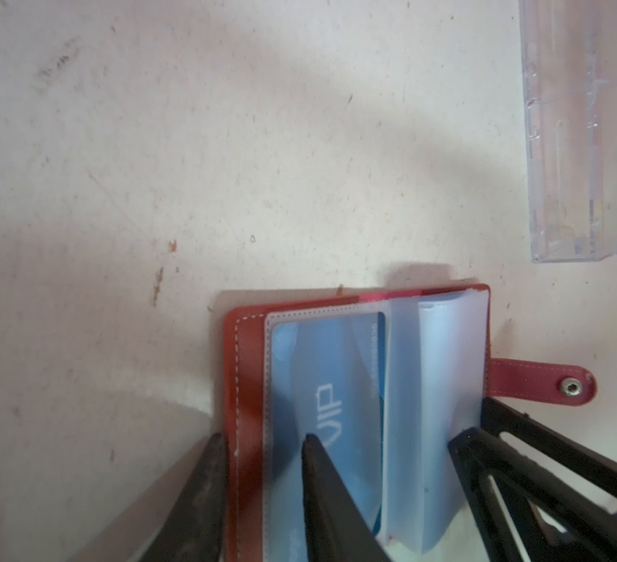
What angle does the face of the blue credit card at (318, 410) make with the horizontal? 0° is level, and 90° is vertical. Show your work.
Normal (right, down, forward): x=0.62, y=0.06, z=-0.78
Up: x=0.63, y=0.06, z=-0.77
Result: 1 deg.
